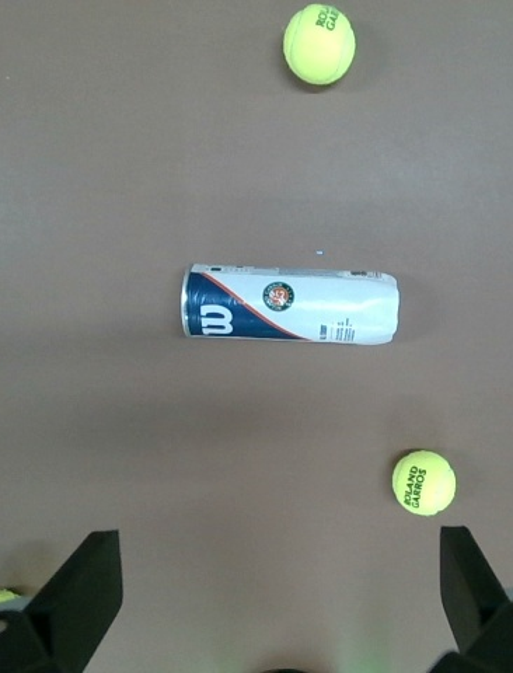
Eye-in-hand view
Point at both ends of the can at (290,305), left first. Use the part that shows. (181,299) and (398,311)
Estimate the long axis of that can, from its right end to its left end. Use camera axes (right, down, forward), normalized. (-1.00, -0.05, 0.07)
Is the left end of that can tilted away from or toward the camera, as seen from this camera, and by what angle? Away by 1 deg
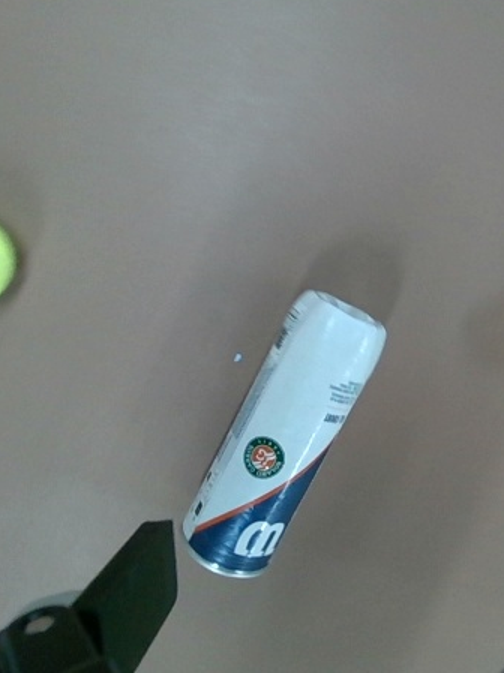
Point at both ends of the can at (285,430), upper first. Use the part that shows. (352,306) and (211,570)
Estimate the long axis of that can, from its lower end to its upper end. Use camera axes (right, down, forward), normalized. (0.44, -0.87, -0.20)
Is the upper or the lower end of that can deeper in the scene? Lower
